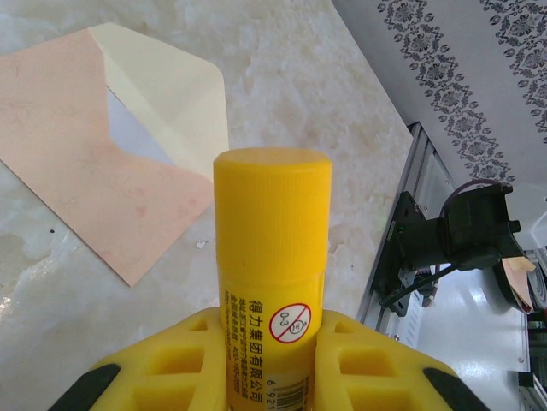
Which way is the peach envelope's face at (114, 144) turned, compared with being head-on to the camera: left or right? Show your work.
Normal (right, down, forward): (0.67, -0.26, -0.69)
Result: Right.

